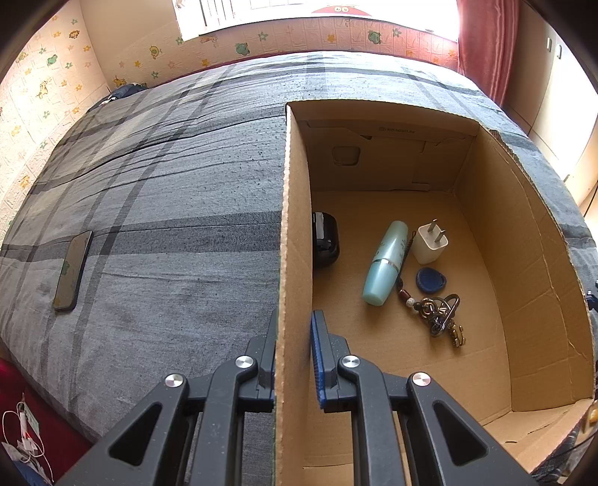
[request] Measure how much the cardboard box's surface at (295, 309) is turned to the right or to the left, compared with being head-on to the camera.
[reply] 72° to the right
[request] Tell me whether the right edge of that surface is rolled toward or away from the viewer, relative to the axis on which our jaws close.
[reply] away from the viewer
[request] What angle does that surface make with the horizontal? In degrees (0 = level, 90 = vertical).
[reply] 77°
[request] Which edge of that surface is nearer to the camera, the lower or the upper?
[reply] the lower edge
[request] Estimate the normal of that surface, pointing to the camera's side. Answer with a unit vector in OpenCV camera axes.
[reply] (0.95, -0.16, -0.25)
